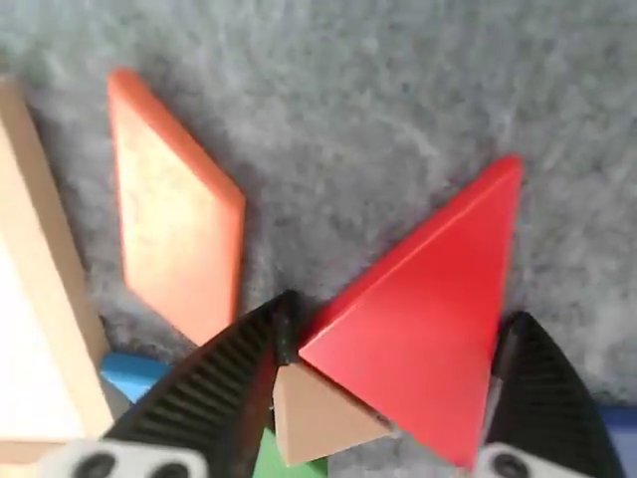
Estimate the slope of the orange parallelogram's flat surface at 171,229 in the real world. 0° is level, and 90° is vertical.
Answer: 2°
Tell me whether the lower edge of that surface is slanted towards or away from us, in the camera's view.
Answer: away from us
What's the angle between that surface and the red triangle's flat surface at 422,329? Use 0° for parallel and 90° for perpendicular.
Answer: 7°
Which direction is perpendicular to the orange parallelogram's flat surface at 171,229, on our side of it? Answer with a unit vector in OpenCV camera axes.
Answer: (-0.07, 0.50, -0.86)
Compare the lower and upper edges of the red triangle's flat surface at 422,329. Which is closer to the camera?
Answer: the upper edge
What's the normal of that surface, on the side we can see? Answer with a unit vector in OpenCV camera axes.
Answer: (-0.01, 0.41, -0.91)
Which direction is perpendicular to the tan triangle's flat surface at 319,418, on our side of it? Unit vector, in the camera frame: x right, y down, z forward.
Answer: (0.12, 0.41, -0.90)
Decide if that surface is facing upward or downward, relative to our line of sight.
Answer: downward
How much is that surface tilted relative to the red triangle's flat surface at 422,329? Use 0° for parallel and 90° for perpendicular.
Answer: 7°
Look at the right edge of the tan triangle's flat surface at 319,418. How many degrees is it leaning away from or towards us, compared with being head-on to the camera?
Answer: away from us by 11°
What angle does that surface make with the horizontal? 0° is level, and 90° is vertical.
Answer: 10°
